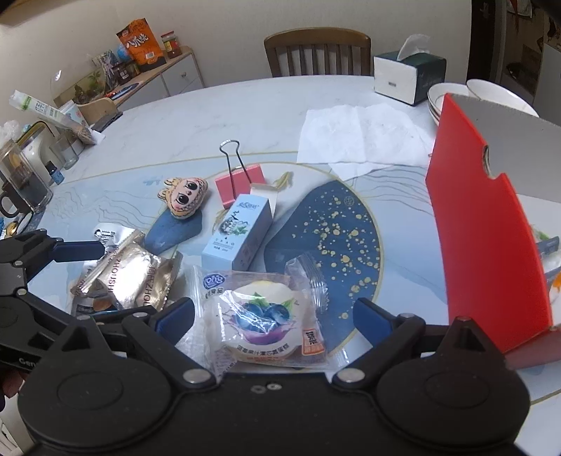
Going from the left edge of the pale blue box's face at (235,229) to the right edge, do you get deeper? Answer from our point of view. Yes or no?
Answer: No
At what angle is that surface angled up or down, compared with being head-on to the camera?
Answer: 41° up
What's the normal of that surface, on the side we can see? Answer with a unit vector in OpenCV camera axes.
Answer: [-0.14, -0.63, -0.76]
